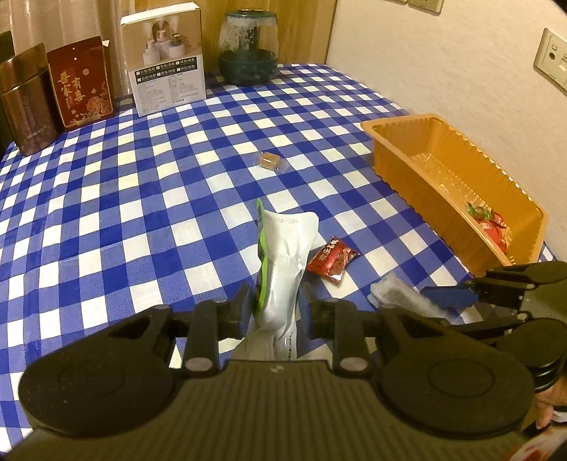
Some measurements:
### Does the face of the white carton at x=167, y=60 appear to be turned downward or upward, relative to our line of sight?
Downward.

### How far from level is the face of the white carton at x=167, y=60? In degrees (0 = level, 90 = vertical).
90 deg.

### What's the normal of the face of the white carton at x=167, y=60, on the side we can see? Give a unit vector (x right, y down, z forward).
(0.45, 0.73, -0.52)

